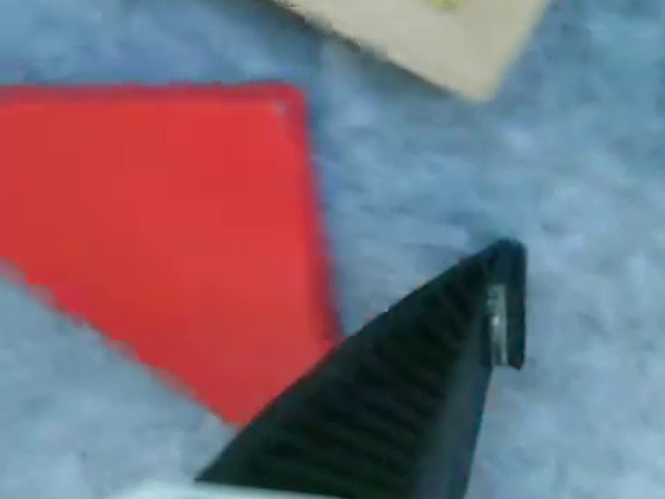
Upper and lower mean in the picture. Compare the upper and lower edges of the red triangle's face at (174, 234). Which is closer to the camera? Upper.
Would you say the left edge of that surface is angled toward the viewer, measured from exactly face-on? No.
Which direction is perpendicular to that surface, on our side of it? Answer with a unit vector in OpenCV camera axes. [-0.27, 0.53, -0.80]
